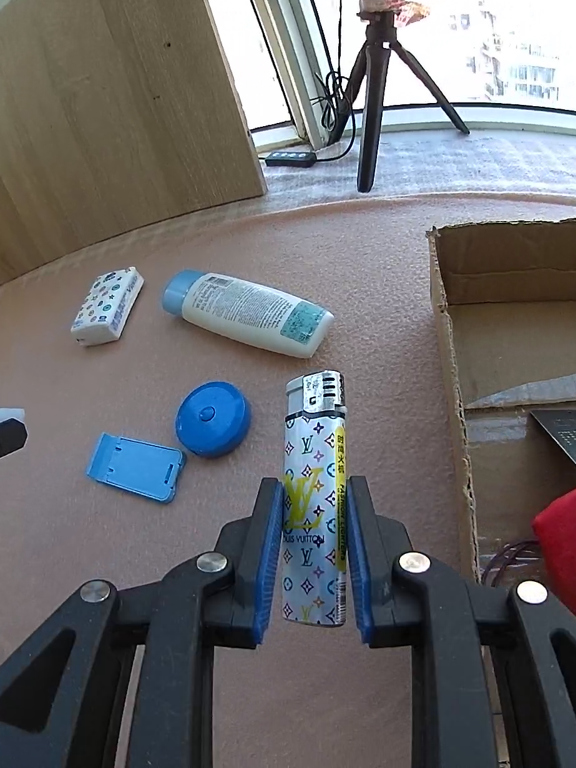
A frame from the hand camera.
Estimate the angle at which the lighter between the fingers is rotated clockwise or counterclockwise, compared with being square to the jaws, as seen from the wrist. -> clockwise by 1°
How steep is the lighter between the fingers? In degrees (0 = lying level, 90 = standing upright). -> 11°
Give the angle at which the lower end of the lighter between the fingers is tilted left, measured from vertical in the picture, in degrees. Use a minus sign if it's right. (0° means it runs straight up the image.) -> 1
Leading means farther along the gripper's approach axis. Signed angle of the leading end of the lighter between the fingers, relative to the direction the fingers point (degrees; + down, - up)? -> -56
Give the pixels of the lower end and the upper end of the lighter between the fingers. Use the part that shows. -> x=312, y=627 and x=317, y=369
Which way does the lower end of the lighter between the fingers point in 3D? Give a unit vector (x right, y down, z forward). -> x=-0.04, y=0.94, z=-0.34
